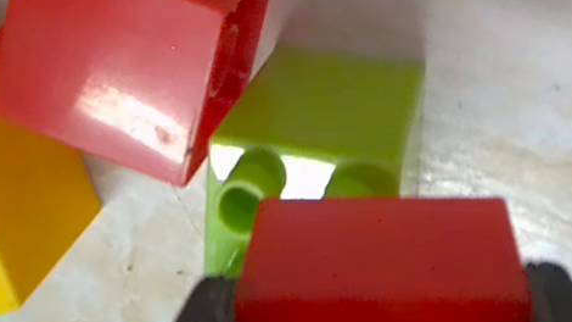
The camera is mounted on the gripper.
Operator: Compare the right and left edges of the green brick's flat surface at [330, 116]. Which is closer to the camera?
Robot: The left edge
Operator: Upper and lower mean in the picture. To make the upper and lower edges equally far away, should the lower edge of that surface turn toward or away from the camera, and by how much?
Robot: Turn it 63° away from the camera
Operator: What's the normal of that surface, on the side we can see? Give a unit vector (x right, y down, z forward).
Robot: (0.08, -0.87, -0.49)
